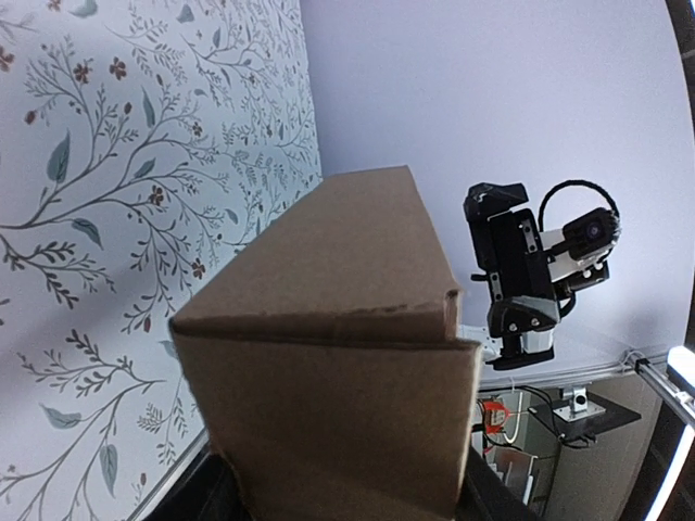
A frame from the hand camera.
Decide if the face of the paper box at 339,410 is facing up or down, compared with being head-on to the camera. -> Down
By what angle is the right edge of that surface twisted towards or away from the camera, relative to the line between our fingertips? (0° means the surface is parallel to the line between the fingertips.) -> Towards the camera by 7°
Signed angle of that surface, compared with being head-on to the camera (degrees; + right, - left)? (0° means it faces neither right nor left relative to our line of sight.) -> -11
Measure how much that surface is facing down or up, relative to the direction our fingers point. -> Up by 6°
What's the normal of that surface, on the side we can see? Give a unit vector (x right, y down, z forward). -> [-0.12, 0.33, -0.94]
